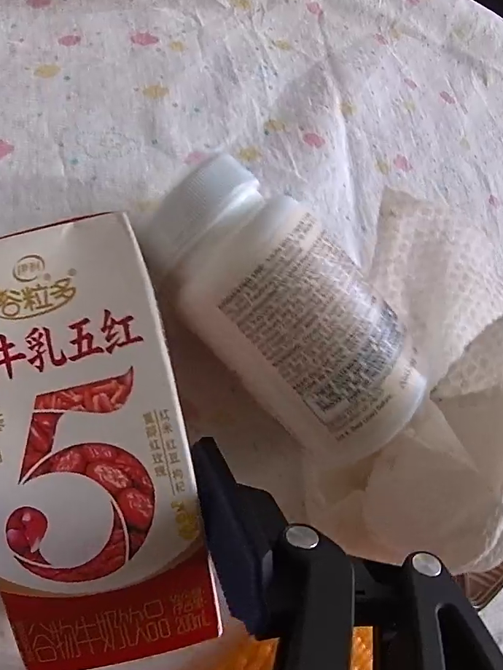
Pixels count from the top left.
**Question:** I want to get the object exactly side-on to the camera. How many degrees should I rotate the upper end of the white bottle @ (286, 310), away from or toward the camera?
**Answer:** Turn it 7° away from the camera.

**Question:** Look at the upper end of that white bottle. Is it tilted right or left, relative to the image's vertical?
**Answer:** Left.

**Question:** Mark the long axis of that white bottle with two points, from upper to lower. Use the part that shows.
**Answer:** (173, 188) and (386, 443)

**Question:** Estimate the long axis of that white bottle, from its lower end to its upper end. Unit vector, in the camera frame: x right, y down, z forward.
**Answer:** x=-0.66, y=-0.75, z=-0.10

